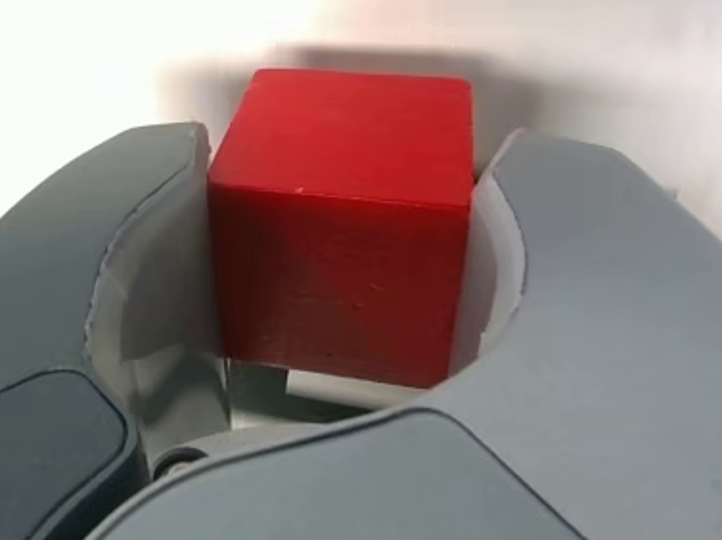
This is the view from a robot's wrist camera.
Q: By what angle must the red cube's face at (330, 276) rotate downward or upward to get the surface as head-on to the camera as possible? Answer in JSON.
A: {"turn": "up", "degrees": 38}
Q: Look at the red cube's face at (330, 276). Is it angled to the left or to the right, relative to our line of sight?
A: Left.
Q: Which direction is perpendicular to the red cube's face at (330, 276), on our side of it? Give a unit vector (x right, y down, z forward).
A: [-0.11, 0.61, -0.79]
